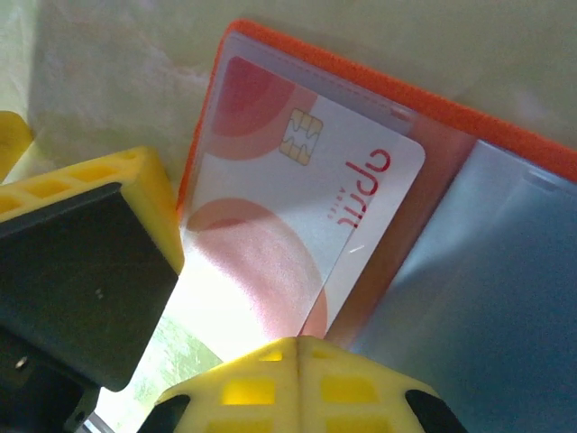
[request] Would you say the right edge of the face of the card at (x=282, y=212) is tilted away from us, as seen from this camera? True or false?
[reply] False
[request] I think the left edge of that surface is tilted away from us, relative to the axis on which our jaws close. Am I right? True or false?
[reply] True
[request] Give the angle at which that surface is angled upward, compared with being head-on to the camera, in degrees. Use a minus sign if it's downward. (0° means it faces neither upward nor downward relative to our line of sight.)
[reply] -15
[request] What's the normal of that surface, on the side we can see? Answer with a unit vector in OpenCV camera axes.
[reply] x=-0.52, y=0.23, z=-0.82
